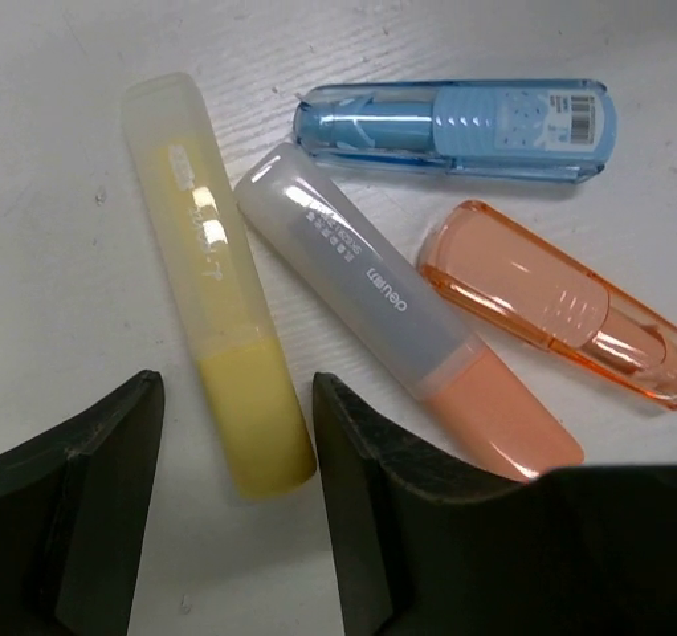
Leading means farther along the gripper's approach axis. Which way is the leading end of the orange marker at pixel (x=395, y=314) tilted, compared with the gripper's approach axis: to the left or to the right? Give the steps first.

Ends: upper (x=254, y=165); lower (x=553, y=483)
Axis, lower to upper (right, down, forward): [-0.67, -0.74, 0.02]
Fingers: [-0.10, -0.77, 0.63]
Result: to the left

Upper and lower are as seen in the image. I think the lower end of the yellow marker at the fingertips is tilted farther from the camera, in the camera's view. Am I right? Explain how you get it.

Ends: lower (x=276, y=495); upper (x=154, y=78)
Axis, upper to lower (right, down, forward): [0.30, 0.95, -0.07]
Result: nope

